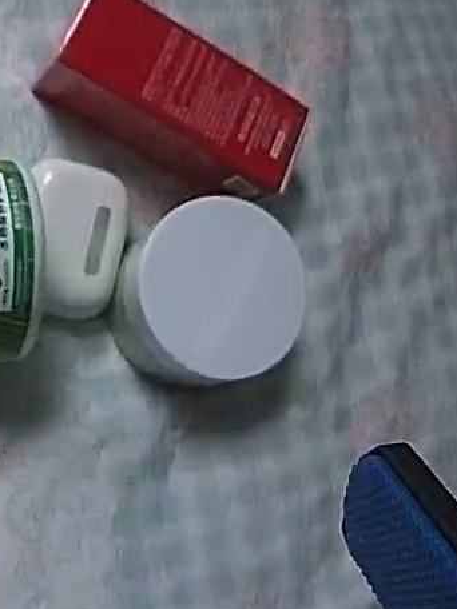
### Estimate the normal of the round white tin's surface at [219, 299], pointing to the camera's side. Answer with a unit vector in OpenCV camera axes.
(0.41, -0.14, -0.90)

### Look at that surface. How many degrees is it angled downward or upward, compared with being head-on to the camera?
Up by 9°.

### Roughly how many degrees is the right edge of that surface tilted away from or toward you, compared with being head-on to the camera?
Away by 24°.

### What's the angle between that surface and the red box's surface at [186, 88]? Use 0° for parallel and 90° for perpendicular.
6°.

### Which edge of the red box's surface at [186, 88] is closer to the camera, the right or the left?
Left.

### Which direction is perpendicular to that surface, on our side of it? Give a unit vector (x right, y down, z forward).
(0.47, -0.05, -0.88)

